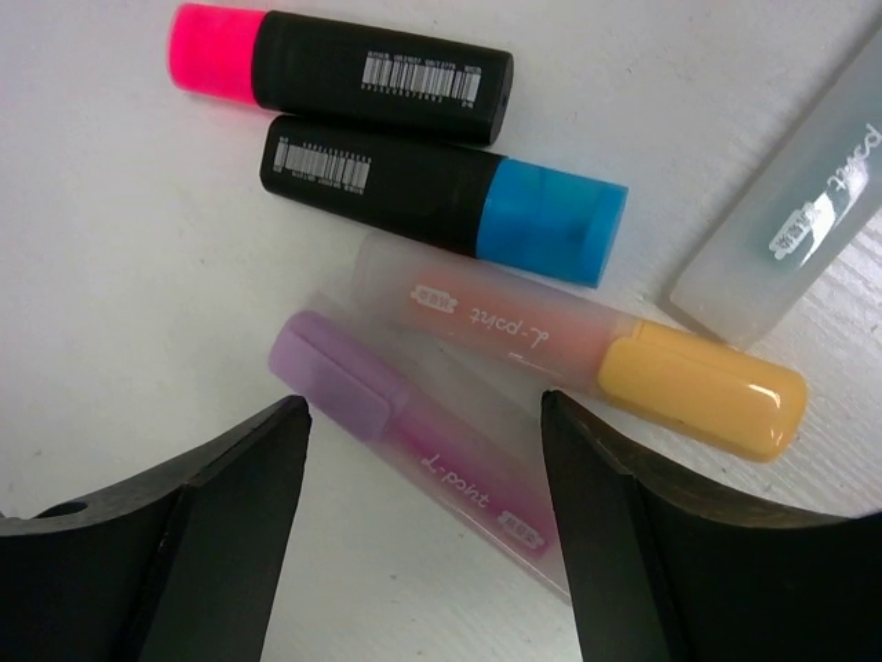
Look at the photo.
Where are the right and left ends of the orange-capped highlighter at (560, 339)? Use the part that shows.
(796, 428) and (356, 262)
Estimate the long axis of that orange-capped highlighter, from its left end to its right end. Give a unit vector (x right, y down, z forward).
(0.88, 0.35, -0.33)
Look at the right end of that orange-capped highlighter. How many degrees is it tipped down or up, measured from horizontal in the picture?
down by 21 deg
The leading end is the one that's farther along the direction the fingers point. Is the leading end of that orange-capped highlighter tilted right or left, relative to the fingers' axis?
left
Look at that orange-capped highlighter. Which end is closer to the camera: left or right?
the right end
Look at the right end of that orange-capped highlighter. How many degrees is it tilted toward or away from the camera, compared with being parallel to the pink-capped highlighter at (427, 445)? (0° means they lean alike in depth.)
toward the camera by 9 deg
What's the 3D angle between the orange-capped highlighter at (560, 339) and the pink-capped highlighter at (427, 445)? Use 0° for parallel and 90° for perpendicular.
18 deg
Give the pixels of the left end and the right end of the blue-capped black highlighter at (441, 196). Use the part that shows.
(263, 150) and (612, 242)
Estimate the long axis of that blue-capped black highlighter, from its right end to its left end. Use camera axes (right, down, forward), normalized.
(-0.89, -0.32, 0.32)
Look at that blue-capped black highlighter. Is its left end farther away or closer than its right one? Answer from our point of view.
farther away
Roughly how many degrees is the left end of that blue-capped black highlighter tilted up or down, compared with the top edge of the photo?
up by 15 deg
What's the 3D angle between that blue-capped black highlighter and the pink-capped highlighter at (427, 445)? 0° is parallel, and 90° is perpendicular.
20 deg
